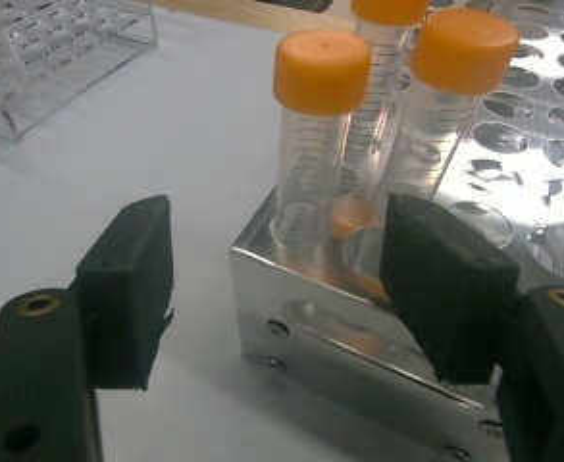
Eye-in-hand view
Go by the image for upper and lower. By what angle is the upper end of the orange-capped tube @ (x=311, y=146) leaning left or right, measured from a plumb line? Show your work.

Ends: upper (x=326, y=30); lower (x=298, y=250)
Axis, lower to upper (right, down, forward): (0.05, -0.66, -0.75)
Up: (0.03, -0.65, -0.76)
Result: Right by 1 deg

